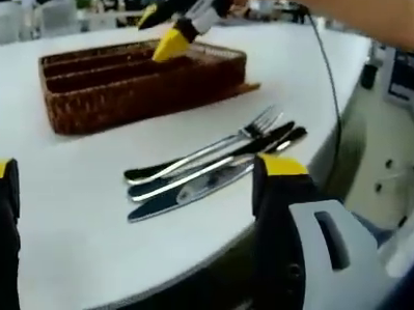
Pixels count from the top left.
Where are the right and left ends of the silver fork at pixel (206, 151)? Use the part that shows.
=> (281, 112) and (126, 180)
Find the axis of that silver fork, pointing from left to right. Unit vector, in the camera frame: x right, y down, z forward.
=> [0.78, -0.33, 0.54]
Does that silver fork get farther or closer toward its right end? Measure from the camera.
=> Farther
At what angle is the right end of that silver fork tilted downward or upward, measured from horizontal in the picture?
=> 24° up
